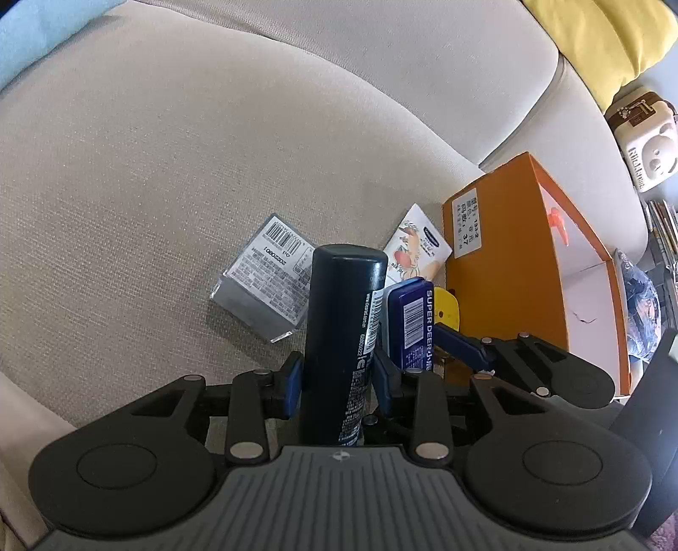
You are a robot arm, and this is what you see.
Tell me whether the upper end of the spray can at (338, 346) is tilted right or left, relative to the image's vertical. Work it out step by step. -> Ends: upper (354, 244); lower (322, 448)
Result: Right
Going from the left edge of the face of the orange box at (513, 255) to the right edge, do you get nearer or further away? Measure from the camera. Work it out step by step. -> Normal (right, down, forward): [-0.85, -0.29, -0.45]
Result: Nearer
